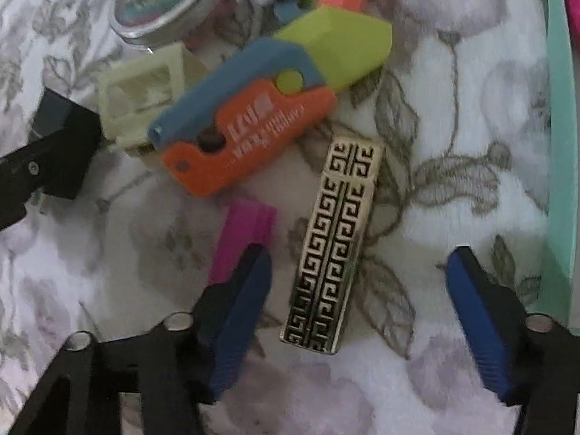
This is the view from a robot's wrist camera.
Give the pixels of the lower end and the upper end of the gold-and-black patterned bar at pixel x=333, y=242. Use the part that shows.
x=306, y=350 and x=360, y=134

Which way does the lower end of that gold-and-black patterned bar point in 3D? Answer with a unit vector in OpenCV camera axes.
[-0.26, 0.96, -0.03]

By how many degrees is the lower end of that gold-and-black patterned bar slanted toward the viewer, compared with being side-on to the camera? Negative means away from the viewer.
0

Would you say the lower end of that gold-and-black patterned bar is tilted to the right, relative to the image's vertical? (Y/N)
N

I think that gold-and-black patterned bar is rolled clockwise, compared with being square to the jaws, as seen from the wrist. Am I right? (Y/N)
Y

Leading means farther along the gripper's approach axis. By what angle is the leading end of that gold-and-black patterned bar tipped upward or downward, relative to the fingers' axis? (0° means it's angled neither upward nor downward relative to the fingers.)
Up by 61 deg.

